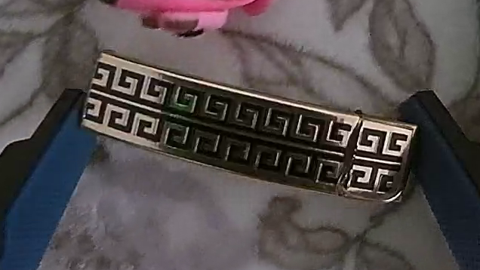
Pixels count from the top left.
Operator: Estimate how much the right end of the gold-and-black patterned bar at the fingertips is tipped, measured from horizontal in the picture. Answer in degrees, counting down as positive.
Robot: 15
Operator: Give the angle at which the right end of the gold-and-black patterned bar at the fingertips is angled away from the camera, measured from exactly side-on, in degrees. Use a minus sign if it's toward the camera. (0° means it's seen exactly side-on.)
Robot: -2
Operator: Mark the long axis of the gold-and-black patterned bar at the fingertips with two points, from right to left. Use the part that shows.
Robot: x=411, y=171 and x=88, y=85
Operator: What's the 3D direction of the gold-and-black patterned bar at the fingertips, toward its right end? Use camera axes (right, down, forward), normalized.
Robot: [0.96, 0.27, -0.05]
